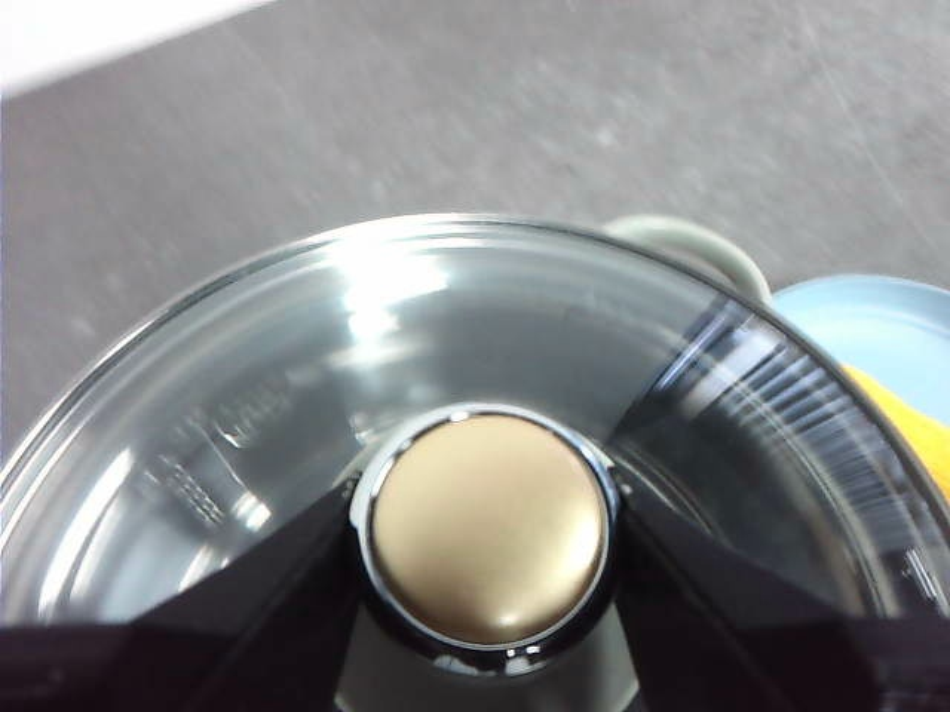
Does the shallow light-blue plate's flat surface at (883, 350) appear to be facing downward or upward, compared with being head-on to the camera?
Up.
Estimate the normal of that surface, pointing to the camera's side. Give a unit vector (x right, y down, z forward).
x=0.01, y=-0.48, z=-0.88
